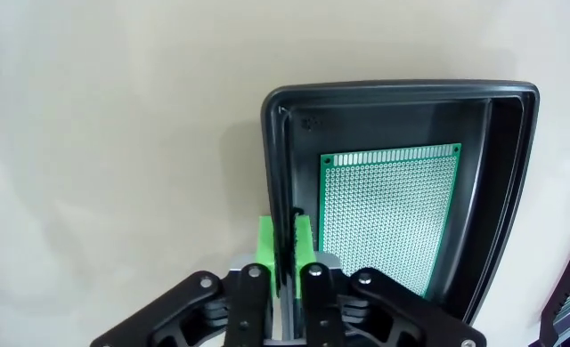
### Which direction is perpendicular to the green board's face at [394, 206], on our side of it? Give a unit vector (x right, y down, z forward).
(0.16, 0.41, -0.90)

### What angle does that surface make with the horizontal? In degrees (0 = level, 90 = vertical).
2°.

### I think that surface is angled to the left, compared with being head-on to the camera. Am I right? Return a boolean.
False

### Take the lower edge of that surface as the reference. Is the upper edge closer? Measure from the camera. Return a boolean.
True

